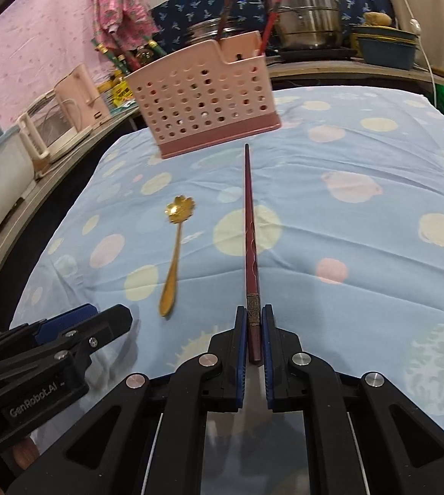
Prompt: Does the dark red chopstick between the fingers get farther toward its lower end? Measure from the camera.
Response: no

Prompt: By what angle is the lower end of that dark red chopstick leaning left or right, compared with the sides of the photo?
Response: 2 degrees right

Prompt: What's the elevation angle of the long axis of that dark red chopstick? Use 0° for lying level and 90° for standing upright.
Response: 1 degree

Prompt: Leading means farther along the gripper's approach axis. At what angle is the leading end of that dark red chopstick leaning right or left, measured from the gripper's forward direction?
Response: 3 degrees left

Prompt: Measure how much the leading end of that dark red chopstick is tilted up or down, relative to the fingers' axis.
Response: 36 degrees up

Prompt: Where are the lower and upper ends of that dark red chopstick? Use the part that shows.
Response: <255, 365> and <246, 144>

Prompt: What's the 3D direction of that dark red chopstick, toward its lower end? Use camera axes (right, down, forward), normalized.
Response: x=-0.05, y=0.75, z=-0.66

